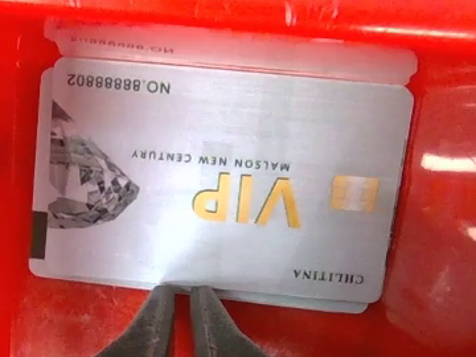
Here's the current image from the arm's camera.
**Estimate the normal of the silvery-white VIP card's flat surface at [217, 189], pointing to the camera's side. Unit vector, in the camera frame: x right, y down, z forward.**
[0.04, 0.12, -0.99]

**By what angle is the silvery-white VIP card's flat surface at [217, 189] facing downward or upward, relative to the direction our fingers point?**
38° up.

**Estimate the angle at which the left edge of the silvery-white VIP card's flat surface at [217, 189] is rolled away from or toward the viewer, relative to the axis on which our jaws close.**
3° away.

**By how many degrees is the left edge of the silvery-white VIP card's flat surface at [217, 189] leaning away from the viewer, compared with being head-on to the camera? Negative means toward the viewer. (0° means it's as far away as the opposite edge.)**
0

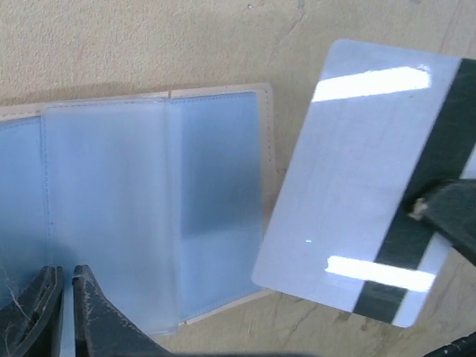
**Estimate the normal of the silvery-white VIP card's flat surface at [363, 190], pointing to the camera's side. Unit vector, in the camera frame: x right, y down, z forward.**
[0.06, 0.13, -0.99]

